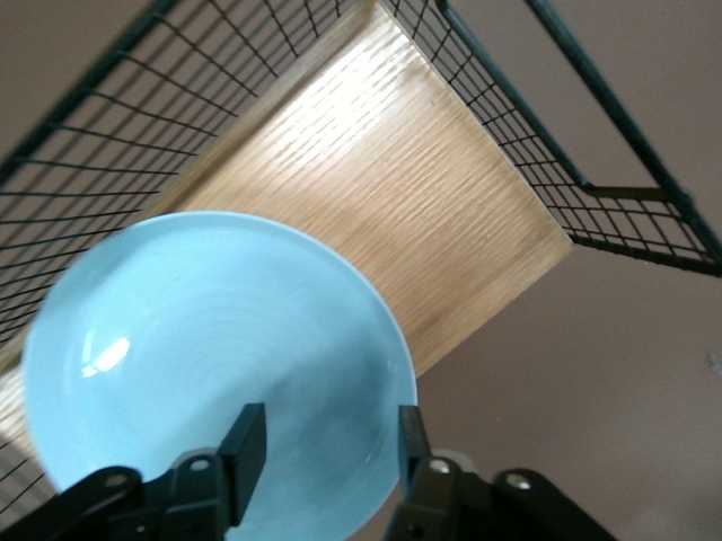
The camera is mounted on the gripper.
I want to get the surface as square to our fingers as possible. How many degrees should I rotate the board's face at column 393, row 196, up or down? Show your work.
Normal (right, down, forward): (0.00, 0.19, -0.98)
Fingers: (0.00, -0.11, 0.99)
Result: turn it up by 5 degrees
